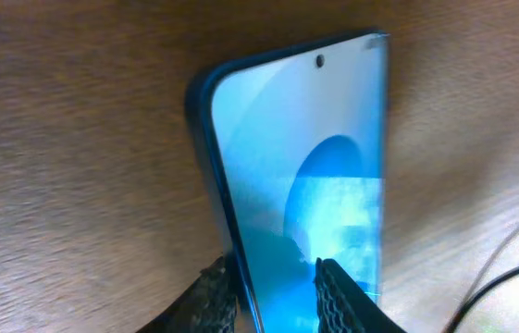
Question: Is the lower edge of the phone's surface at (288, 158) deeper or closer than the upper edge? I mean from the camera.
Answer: Deeper.

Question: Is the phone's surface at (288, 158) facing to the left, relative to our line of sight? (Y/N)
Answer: N

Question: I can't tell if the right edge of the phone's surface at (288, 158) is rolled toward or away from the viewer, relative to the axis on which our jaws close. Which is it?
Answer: Away.

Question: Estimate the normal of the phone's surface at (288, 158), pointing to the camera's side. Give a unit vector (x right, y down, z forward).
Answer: (0.34, 0.34, -0.87)

